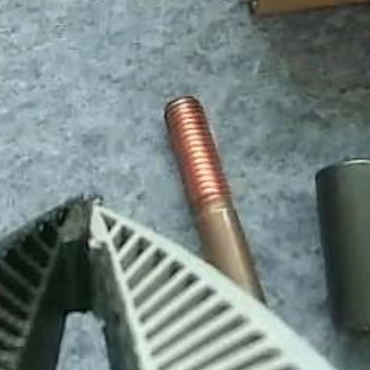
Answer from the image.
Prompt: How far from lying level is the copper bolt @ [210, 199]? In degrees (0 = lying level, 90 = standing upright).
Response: 5°

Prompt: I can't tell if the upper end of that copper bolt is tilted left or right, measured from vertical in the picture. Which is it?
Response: left

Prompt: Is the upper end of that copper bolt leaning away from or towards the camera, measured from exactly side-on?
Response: away from the camera

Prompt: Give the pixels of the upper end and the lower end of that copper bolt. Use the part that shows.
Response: [176, 98] and [247, 304]

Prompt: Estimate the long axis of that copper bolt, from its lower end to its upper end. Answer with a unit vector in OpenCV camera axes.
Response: [-0.29, -0.89, 0.35]

